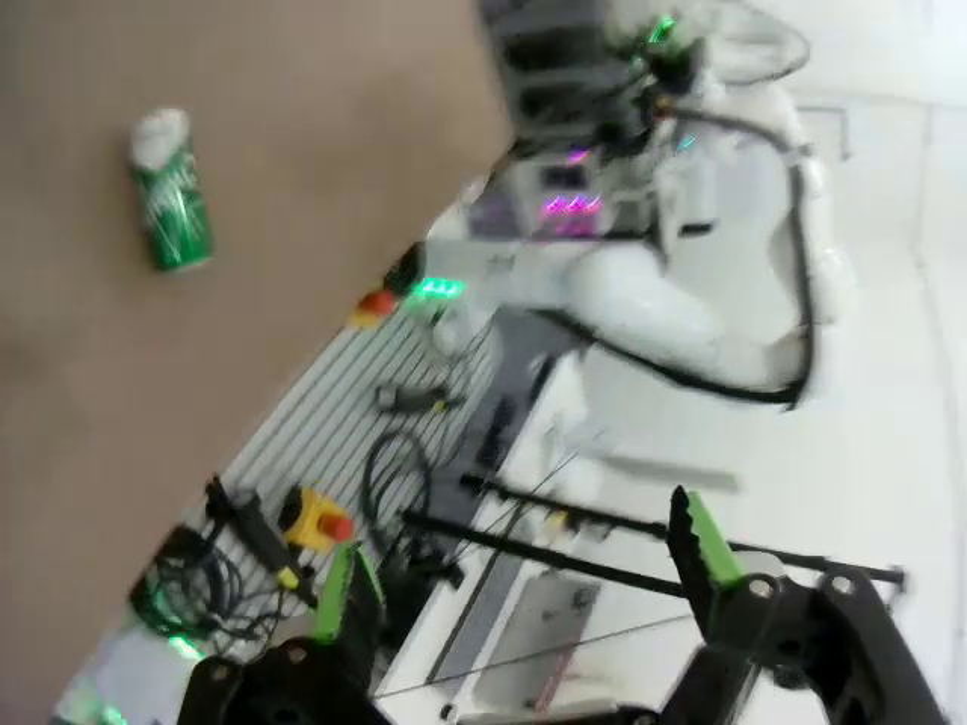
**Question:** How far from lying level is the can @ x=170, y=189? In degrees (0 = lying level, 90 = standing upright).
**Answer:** 1°

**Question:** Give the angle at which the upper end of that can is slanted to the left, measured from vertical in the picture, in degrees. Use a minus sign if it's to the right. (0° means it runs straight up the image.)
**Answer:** 12

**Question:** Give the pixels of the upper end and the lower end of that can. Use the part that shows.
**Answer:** x=155, y=110 and x=189, y=267

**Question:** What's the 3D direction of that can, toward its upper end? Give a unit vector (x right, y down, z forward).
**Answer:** [-0.12, -0.90, -0.42]

